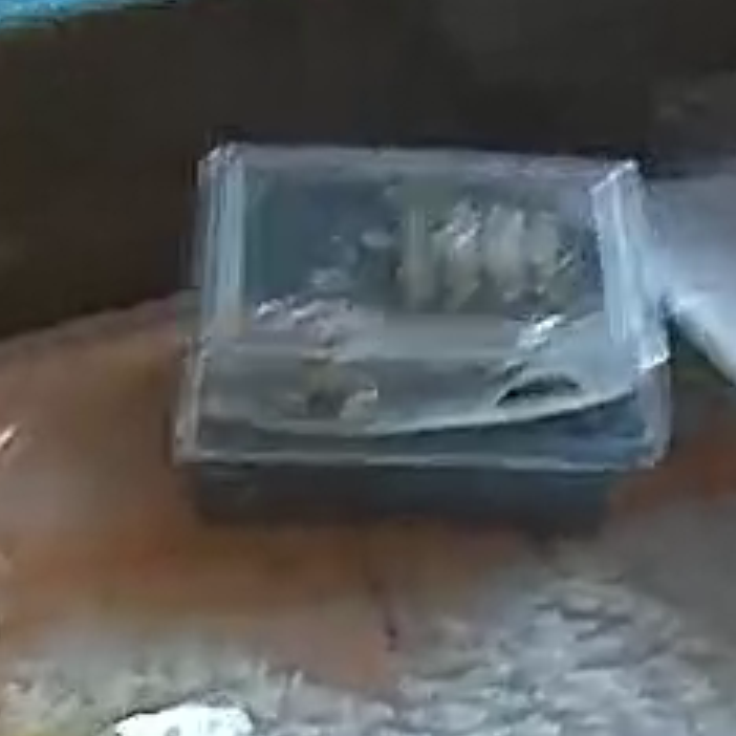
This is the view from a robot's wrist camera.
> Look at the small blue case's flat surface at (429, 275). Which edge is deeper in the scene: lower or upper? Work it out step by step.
Normal (right, down, forward): (0.09, -0.55, -0.83)
Result: the upper edge
